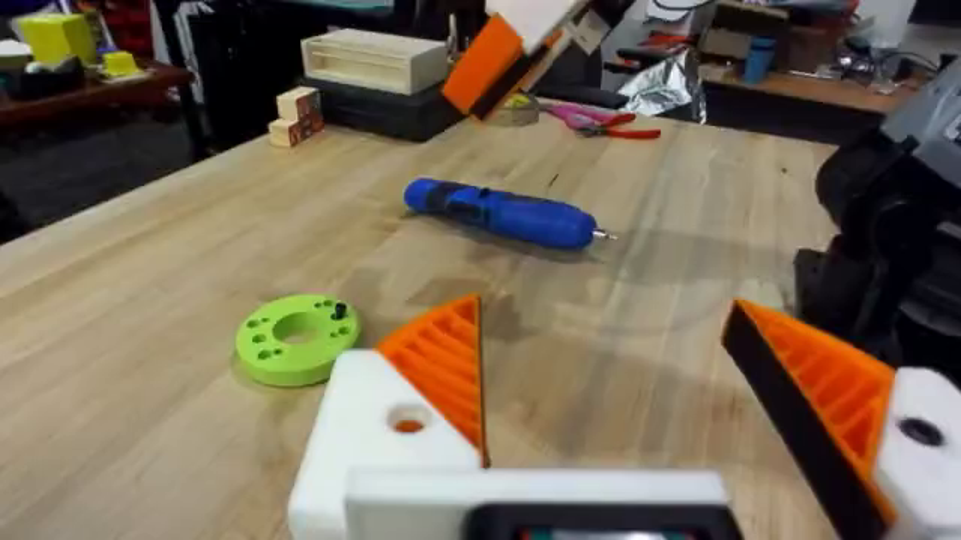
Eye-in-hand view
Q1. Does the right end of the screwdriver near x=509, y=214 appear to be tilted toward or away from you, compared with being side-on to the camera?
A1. Toward.

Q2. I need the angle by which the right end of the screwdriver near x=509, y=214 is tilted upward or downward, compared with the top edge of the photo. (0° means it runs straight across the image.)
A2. Down by 14 deg.

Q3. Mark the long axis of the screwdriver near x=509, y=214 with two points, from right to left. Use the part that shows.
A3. x=614, y=239 and x=405, y=189

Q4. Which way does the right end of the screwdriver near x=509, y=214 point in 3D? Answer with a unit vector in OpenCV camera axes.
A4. x=0.89, y=0.26, z=-0.36

